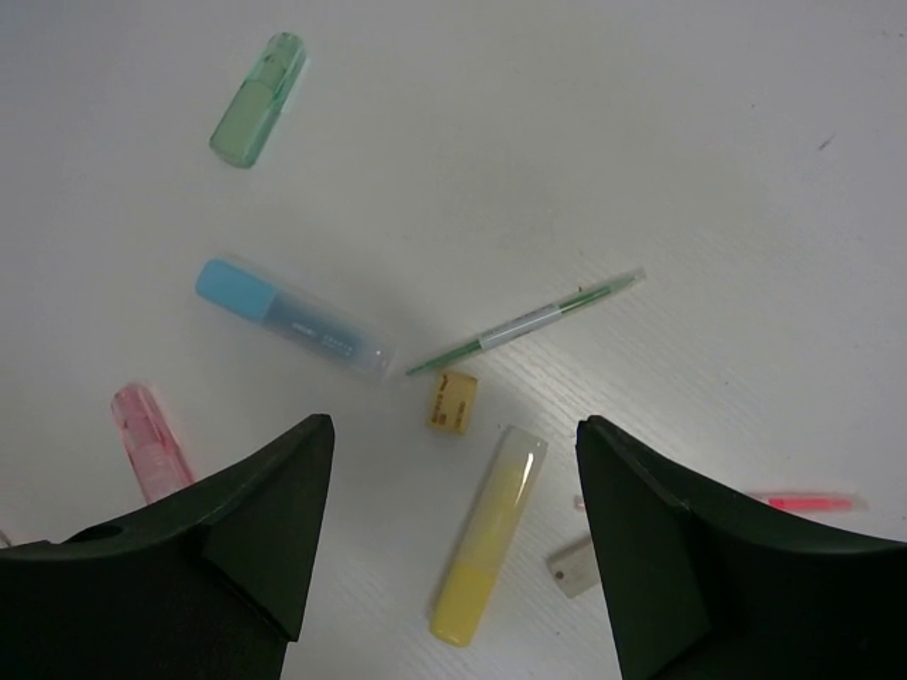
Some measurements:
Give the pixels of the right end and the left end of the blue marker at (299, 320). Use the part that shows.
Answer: (390, 363) and (200, 273)
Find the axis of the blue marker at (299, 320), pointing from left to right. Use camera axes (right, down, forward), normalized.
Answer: [0.90, 0.43, 0.03]
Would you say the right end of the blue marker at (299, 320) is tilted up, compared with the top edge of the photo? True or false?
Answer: False
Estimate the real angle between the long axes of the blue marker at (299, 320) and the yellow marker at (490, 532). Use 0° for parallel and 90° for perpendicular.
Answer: 88 deg
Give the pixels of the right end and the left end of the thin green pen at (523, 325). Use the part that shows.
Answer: (644, 272) and (406, 376)
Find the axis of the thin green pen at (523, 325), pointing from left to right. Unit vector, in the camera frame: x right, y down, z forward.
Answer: [0.92, -0.40, -0.02]
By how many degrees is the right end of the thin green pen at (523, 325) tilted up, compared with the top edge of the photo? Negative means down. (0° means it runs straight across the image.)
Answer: 24
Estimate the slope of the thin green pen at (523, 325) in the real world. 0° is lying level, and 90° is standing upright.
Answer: 1 deg
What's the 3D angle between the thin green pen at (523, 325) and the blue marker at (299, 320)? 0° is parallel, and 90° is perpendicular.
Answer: 49 deg
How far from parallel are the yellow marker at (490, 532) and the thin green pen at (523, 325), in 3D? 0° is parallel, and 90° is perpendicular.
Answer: 44 deg
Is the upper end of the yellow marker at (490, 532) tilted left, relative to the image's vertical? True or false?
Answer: False
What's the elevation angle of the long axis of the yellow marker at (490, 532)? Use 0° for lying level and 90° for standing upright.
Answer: 7 deg
